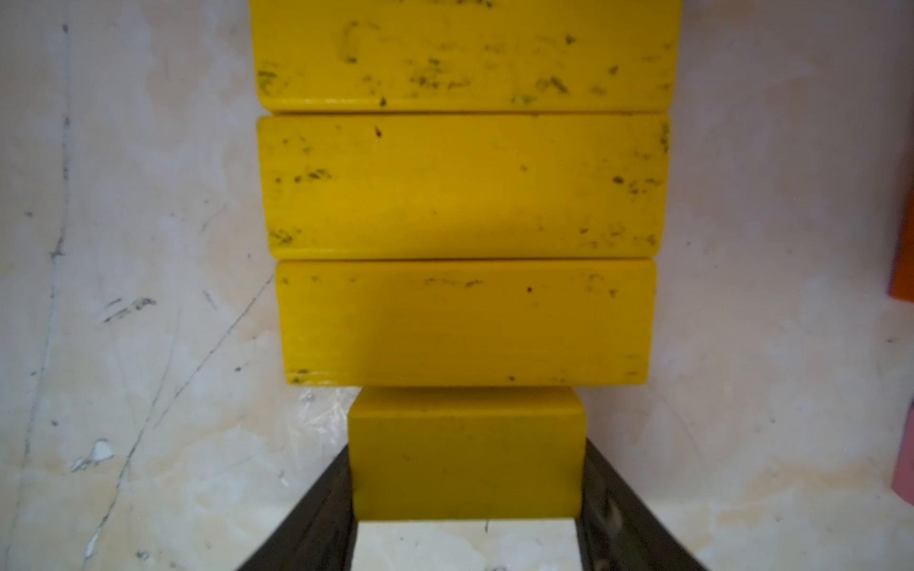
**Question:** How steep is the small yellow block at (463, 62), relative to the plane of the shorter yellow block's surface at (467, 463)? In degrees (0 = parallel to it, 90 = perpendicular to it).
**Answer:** 1°.

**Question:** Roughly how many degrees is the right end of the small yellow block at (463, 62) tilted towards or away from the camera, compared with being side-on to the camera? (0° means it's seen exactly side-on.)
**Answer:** 2° away.

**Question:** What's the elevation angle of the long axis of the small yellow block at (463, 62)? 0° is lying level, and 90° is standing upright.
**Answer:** 0°.

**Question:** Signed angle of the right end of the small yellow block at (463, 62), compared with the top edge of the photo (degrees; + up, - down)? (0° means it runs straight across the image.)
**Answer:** 1

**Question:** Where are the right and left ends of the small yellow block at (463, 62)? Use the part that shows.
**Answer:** (682, 60) and (250, 65)

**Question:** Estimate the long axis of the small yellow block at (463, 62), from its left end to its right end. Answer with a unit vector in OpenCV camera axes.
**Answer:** (1.00, -0.01, 0.00)

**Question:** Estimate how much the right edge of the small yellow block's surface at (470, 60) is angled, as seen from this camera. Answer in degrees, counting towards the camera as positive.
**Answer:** -3

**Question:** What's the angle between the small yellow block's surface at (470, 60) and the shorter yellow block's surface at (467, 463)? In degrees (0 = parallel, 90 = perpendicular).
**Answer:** 1°.

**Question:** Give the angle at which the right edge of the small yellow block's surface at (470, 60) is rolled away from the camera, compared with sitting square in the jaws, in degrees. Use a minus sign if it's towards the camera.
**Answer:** 1

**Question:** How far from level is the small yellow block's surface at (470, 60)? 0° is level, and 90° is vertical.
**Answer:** 0°.

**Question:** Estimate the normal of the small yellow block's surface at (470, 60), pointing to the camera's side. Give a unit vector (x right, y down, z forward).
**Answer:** (0.01, 0.15, -0.99)

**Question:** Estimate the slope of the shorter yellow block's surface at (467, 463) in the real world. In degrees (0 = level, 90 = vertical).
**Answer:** 1°.

